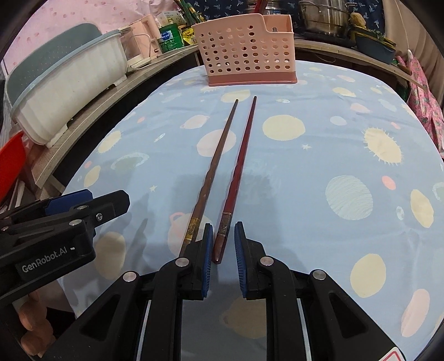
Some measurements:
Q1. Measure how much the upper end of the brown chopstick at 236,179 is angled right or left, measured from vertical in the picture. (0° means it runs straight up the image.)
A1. 14 degrees right

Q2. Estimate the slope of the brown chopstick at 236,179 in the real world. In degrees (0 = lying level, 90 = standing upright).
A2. 1 degree

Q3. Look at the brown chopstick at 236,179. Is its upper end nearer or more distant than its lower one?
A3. More distant

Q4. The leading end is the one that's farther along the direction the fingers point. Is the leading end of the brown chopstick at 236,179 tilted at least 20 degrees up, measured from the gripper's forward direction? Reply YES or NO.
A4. YES

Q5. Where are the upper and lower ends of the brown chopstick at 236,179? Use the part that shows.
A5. 255,96 and 214,263

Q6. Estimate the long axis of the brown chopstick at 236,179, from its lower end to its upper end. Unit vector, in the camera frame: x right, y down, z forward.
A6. [0.24, -0.79, 0.57]

